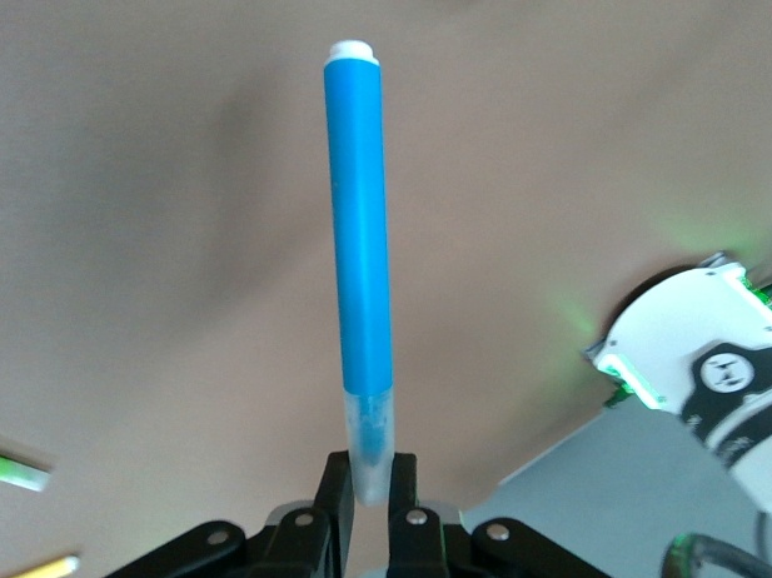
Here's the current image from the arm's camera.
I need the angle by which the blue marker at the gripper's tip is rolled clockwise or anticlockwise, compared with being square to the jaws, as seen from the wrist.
0°.
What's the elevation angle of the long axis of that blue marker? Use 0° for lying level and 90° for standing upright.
28°.
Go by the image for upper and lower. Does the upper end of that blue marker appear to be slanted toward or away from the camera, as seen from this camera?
Toward.
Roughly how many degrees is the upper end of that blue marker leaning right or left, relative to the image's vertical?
Left by 2°.
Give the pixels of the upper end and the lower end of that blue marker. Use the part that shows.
(x=354, y=40) and (x=372, y=505)
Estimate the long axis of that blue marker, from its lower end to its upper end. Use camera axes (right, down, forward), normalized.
x=-0.03, y=-0.97, z=-0.23
